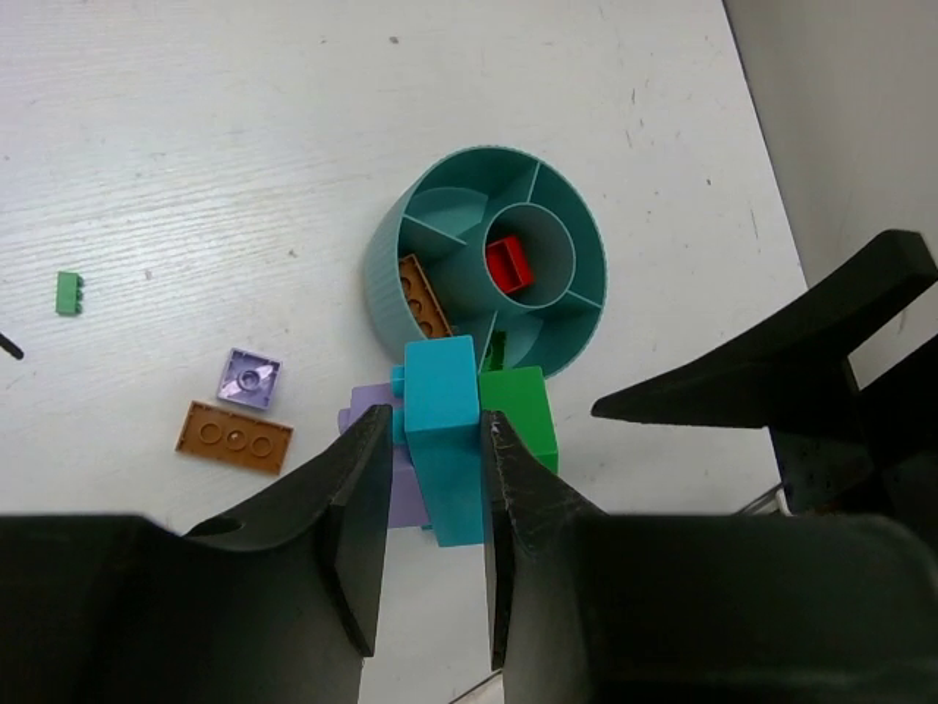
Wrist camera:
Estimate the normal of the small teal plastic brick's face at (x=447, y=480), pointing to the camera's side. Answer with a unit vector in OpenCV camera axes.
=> (0.09, 0.71, -0.69)
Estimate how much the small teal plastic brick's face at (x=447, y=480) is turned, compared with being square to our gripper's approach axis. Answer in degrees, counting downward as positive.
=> -4
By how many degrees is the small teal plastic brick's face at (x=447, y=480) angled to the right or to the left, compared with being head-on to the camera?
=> 7° to the right
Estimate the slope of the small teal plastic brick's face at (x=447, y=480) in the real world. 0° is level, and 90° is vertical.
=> 53°
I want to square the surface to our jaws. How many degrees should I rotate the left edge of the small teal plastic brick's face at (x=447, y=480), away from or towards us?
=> Turn it 5° away from us
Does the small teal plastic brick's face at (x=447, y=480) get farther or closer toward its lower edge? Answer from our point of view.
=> Farther
